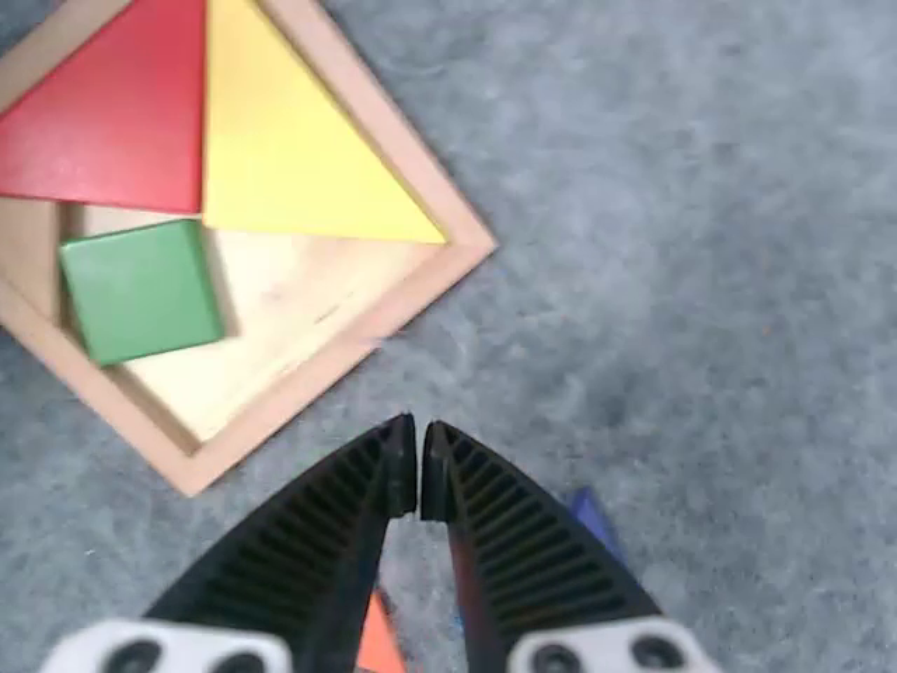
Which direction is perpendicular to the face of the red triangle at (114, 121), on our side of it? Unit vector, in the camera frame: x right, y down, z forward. (0.11, 0.18, -0.98)
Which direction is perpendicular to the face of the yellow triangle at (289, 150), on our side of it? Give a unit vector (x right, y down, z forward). (0.12, 0.19, -0.97)
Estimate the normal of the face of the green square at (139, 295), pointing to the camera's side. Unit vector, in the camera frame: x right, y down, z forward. (0.12, 0.19, -0.97)
